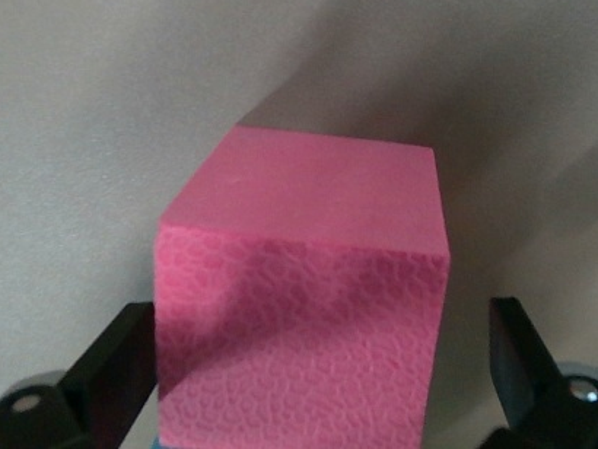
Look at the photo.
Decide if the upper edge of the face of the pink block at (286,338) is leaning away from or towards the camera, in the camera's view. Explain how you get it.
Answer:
Normal (right, down, forward): x=-0.14, y=0.47, z=-0.87
Result: towards
